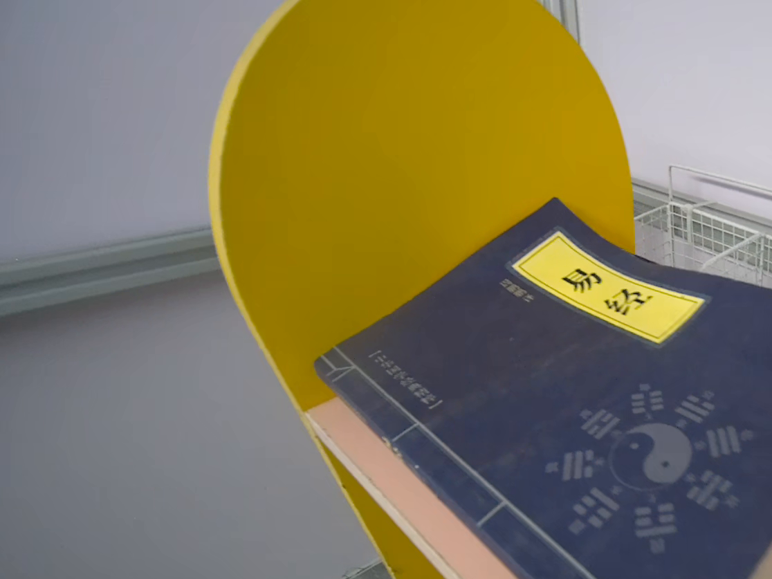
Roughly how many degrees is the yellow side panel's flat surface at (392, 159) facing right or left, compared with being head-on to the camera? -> 23° right
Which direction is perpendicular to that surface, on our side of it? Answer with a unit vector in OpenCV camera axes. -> [0.37, 0.22, -0.90]
